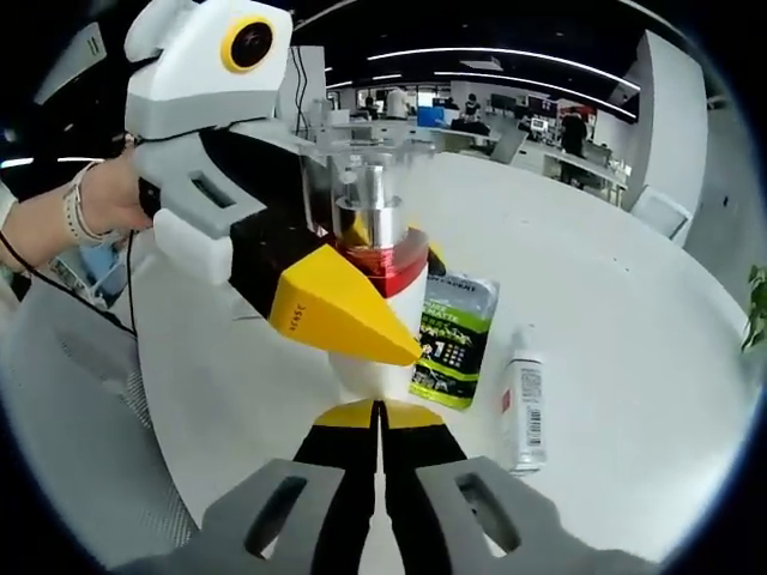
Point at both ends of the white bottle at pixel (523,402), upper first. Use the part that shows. (520,329) and (518,474)
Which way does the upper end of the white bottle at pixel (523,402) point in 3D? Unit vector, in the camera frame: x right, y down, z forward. (0.29, -0.63, 0.72)
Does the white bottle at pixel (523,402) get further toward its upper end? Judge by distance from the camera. Yes
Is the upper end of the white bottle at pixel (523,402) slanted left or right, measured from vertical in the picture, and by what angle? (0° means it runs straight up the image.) 1° right
